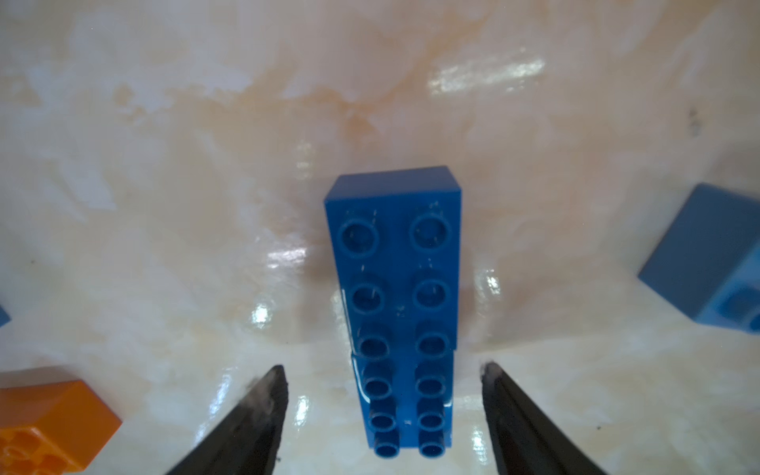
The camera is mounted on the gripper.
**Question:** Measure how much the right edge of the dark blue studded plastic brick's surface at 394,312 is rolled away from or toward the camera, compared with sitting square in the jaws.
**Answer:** toward the camera by 1°

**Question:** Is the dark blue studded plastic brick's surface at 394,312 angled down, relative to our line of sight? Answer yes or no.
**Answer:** yes

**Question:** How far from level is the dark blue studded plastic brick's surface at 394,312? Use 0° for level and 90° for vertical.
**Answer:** 1°

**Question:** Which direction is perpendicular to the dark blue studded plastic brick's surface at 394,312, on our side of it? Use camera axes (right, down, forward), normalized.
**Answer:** [-0.03, 0.44, -0.90]

